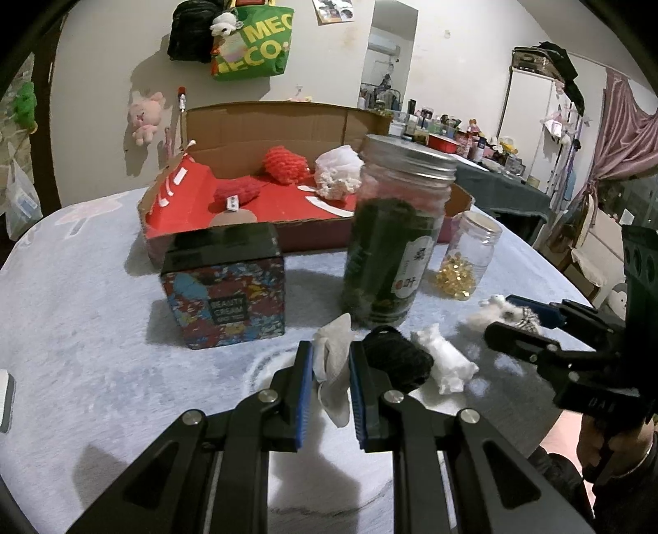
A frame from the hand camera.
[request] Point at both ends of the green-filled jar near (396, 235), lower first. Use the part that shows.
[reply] (368, 326) and (419, 143)
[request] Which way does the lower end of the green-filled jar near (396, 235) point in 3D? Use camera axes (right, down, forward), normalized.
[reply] x=-0.12, y=0.83, z=0.55
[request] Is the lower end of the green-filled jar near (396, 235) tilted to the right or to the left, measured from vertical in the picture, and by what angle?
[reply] 16 degrees to the left
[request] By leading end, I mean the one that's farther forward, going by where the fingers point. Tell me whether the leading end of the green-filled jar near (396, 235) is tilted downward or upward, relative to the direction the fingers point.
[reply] Downward
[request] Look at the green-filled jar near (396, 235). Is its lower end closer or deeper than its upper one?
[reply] Deeper
